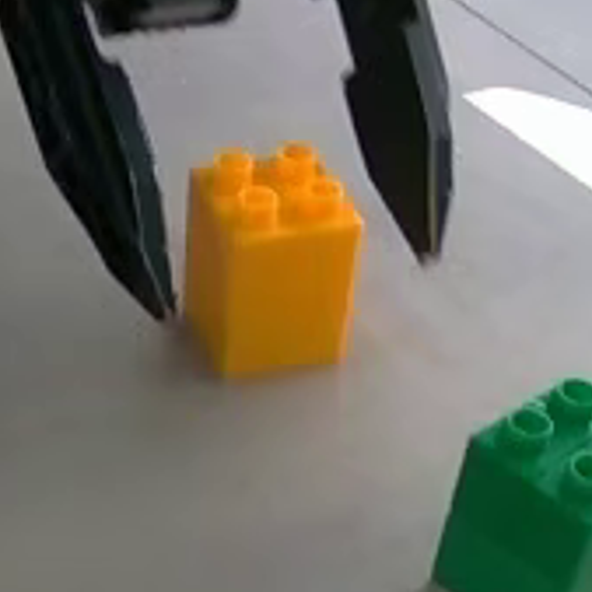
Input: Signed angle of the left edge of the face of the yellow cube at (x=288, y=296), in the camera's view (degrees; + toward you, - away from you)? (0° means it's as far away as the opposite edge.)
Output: 22
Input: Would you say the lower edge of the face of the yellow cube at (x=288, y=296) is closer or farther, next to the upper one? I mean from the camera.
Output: Farther.
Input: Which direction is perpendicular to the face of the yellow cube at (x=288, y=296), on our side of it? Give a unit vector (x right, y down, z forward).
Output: (0.34, 0.48, -0.81)
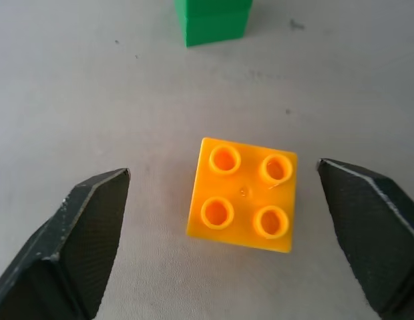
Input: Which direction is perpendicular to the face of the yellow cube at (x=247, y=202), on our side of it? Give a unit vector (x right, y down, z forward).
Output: (0.06, -0.29, -0.96)
